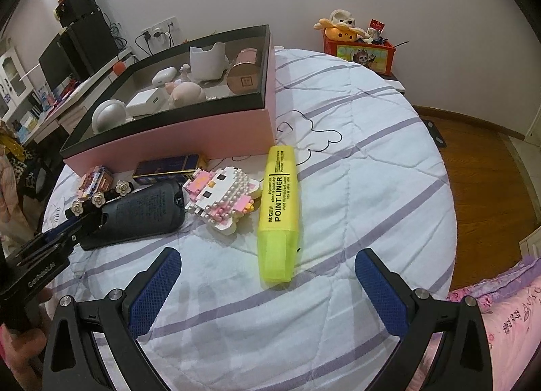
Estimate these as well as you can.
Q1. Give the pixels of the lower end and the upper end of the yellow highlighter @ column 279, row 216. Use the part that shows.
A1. column 273, row 287 and column 283, row 145

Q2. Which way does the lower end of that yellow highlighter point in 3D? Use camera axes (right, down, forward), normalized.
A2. x=-0.07, y=0.84, z=-0.54

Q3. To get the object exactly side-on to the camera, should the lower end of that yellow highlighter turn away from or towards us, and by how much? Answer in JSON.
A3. {"turn": "away", "degrees": 31}

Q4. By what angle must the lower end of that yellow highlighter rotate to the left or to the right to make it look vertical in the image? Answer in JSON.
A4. {"turn": "right", "degrees": 4}

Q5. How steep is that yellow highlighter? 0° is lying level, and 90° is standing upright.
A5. 1°.

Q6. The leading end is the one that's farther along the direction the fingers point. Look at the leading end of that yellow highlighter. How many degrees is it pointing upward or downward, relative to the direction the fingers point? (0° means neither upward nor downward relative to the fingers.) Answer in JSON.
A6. {"direction": "up", "degrees": 42}

